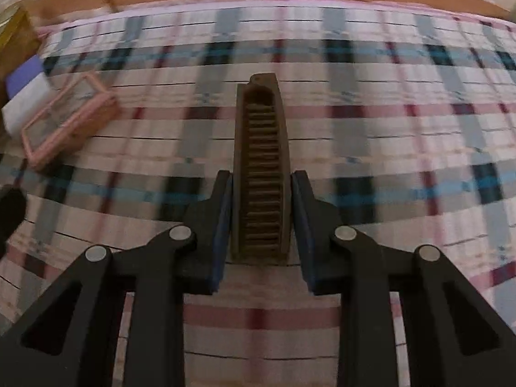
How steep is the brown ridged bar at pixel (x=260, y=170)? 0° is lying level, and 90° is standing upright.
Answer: 2 degrees.
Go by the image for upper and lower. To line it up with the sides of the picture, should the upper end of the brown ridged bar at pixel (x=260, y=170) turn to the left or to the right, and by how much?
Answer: Turn it right by 2 degrees.
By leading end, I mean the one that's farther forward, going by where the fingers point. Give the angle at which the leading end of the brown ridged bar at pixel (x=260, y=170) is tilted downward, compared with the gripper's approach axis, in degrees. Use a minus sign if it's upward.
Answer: -38
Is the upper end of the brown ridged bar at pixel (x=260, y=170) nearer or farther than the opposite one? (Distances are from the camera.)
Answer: Farther.
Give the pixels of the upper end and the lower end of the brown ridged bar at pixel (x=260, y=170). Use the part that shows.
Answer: (x=256, y=73) and (x=263, y=266)
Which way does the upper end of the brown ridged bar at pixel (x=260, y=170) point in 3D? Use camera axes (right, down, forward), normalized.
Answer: (-0.03, -0.94, 0.34)
